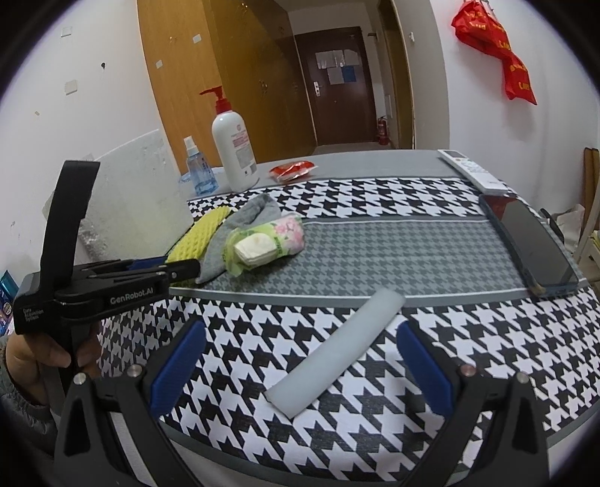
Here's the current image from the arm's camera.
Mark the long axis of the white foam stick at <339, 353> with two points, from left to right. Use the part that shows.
<274, 407> and <397, 291>
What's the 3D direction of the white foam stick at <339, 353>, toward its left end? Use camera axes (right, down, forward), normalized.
(-0.75, 0.50, -0.43)
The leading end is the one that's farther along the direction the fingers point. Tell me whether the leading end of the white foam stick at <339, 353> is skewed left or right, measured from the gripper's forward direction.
right
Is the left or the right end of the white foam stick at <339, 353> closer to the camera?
left
